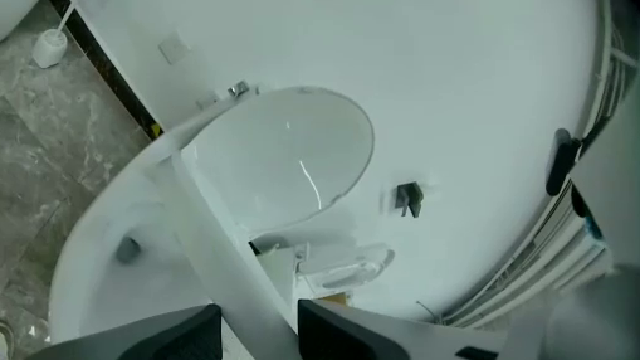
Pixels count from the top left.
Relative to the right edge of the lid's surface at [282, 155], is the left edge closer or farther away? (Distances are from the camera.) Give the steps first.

Normal (right, down, forward): (0.31, 0.47, -0.83)
Result: closer

